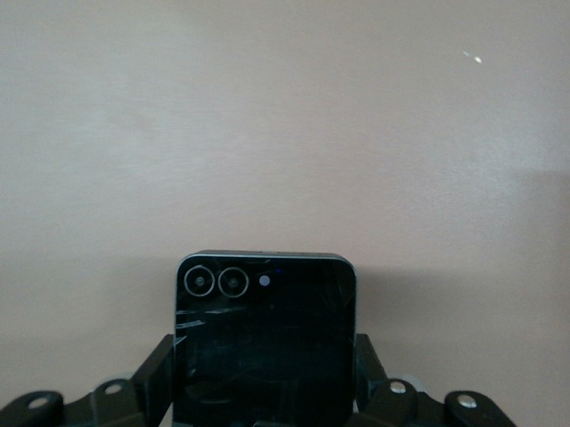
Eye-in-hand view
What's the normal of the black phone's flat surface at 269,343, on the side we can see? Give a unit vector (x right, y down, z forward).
x=-0.01, y=-0.08, z=-1.00

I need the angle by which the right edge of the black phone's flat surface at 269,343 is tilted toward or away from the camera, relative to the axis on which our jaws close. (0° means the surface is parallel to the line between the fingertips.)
0°

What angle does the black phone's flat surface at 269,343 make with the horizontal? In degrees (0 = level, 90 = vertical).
9°

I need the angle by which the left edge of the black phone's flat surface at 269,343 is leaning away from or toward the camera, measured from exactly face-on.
3° away

